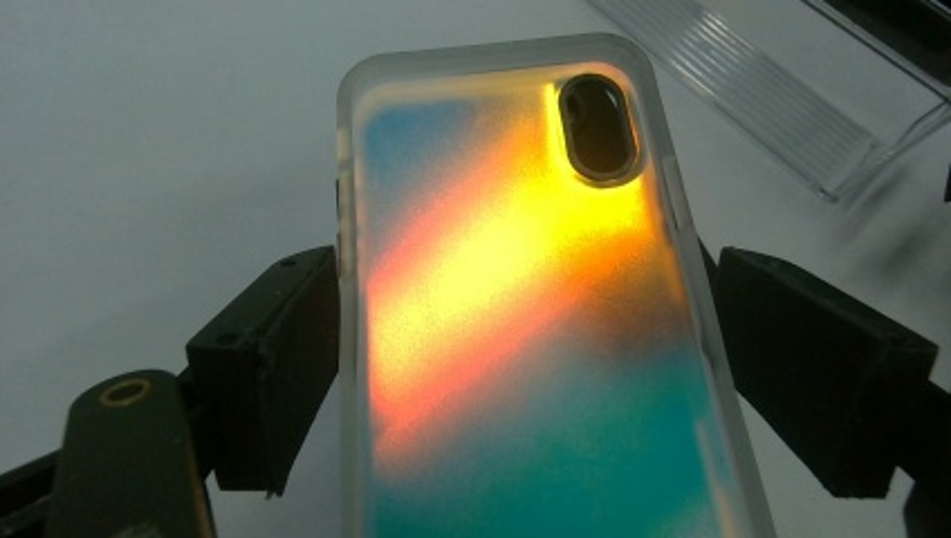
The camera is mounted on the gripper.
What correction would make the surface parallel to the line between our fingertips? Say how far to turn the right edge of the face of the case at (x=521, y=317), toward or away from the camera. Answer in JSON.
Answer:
{"turn": "away", "degrees": 3}
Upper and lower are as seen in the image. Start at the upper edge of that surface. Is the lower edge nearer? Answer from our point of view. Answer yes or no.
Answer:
Yes
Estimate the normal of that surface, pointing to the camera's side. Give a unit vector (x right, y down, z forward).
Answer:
[-0.04, -0.29, -0.96]
